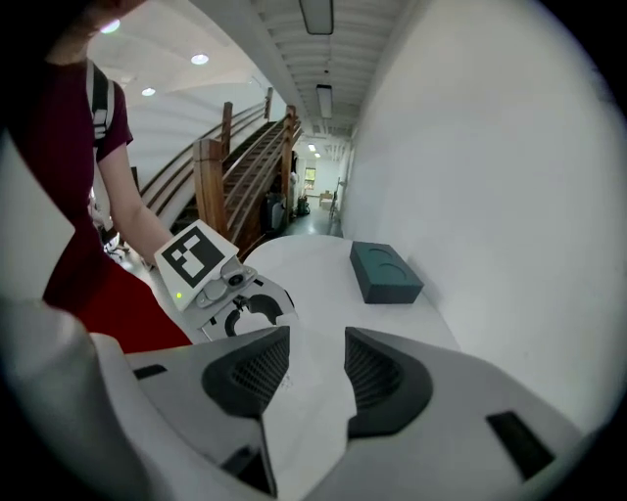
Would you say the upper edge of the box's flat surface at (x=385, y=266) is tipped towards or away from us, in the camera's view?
Away from us

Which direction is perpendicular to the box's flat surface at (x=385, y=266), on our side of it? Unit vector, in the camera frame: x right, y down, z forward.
(0.06, -0.88, -0.48)

